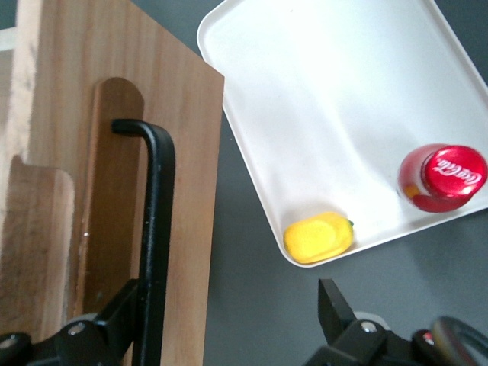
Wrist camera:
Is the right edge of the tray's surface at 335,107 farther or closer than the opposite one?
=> closer
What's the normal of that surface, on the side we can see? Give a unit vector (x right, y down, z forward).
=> (-0.43, -0.03, -0.90)
